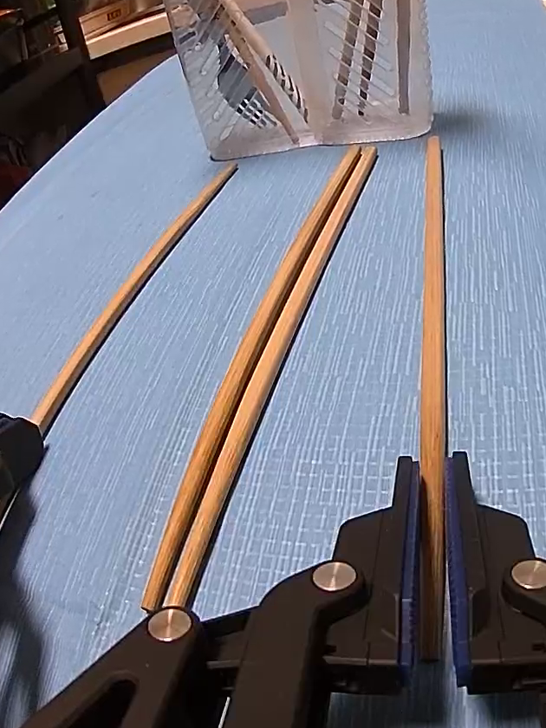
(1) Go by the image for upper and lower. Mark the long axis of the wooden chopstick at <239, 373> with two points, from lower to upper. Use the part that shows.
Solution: <146, 610> and <357, 145>
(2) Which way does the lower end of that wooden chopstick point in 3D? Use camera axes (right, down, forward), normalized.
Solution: x=-0.31, y=0.73, z=-0.61
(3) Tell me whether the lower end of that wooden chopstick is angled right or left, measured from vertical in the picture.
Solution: left
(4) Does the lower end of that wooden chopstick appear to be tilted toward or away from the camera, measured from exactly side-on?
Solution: toward
